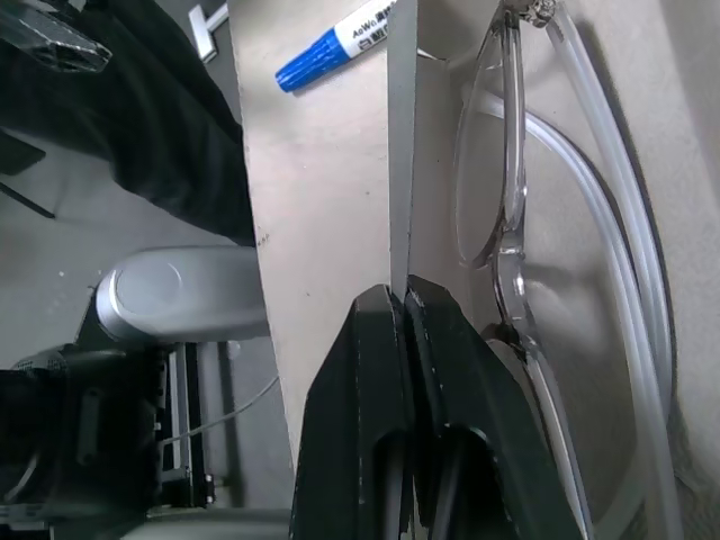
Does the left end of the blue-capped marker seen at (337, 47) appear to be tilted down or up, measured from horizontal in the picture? Down.
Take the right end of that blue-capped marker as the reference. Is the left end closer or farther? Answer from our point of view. Farther.
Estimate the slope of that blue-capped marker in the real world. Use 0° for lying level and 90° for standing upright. 0 degrees.
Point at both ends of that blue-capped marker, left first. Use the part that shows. (278, 84) and (399, 9)
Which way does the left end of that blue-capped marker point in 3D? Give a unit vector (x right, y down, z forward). (-0.85, 0.29, 0.44)
